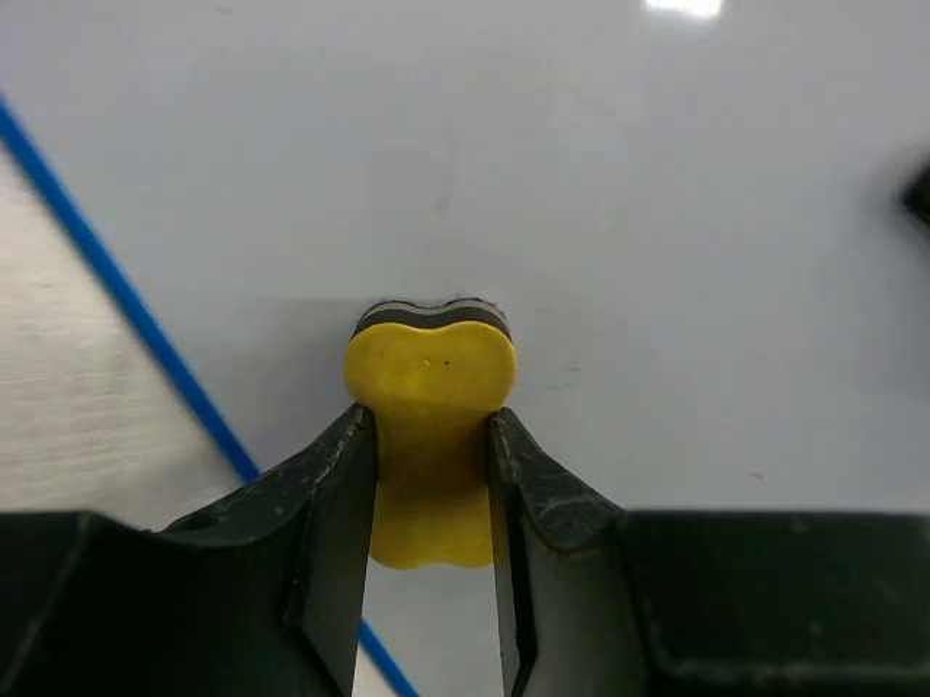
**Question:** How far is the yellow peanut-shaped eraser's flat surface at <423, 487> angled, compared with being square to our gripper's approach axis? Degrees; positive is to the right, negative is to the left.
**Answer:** 3

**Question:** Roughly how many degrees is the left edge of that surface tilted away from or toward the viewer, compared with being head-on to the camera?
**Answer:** 0 deg

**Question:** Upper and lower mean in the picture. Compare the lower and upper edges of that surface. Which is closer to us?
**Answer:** the upper edge

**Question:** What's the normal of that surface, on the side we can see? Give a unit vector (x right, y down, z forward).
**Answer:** [0.06, 0.31, -0.95]

